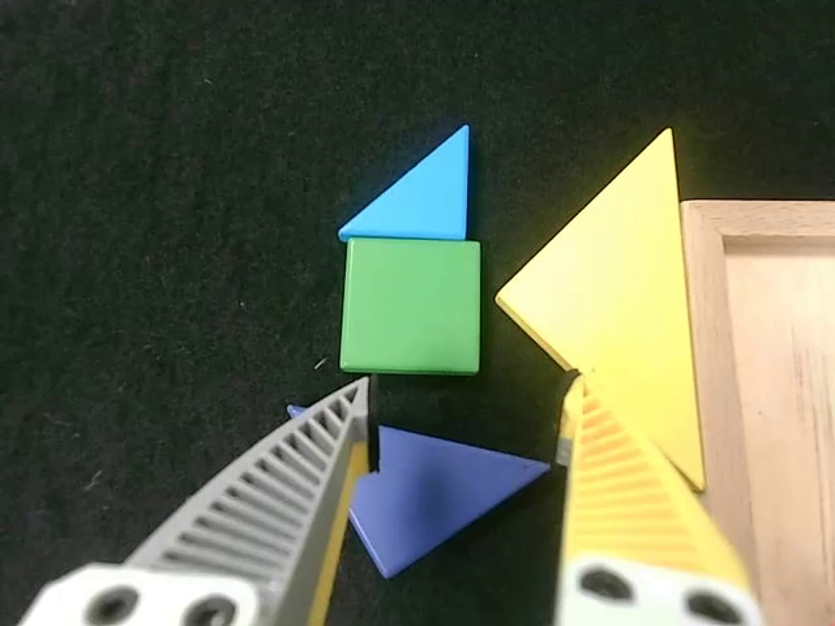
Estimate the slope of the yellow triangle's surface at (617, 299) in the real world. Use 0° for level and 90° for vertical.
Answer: 2 degrees
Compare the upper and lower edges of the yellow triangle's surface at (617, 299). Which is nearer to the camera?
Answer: lower
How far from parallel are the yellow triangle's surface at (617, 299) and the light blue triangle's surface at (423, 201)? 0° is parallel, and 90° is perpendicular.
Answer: 7 degrees
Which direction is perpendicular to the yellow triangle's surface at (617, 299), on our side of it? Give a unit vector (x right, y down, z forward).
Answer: x=-0.03, y=-0.20, z=-0.98
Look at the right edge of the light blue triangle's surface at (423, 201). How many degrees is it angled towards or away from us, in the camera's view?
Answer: towards by 3 degrees
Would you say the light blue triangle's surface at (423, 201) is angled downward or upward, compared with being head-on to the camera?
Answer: up
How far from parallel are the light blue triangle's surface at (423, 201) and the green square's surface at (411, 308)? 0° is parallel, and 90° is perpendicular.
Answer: 7 degrees
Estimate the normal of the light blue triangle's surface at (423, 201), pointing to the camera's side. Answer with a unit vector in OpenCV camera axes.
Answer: x=-0.05, y=-0.31, z=-0.95
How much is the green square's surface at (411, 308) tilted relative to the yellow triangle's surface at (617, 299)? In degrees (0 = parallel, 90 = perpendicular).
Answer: 2 degrees
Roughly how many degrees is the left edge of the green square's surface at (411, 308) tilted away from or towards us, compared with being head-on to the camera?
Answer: 0 degrees
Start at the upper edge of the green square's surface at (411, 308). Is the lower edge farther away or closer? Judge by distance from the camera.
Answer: closer
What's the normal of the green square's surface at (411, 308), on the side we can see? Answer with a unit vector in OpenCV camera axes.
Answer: x=0.00, y=-0.20, z=-0.98
